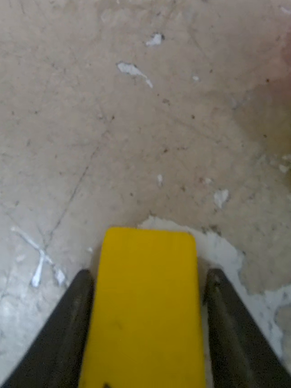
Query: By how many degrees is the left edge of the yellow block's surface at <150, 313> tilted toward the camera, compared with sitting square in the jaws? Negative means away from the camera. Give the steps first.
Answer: Normal (right, down, forward): [0.02, -0.42, -0.91]
Line between the fingertips: [1.00, 0.00, 0.00]
Result: 1
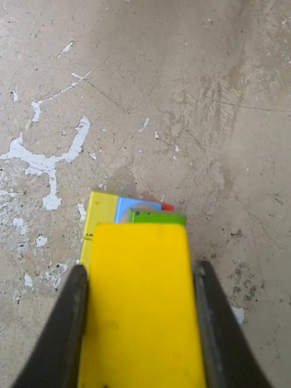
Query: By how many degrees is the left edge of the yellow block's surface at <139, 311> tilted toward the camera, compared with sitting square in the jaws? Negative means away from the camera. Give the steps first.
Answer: Normal (right, down, forward): [-0.02, -0.48, -0.87]
Line between the fingertips: [1.00, -0.01, 0.05]
Result: -3
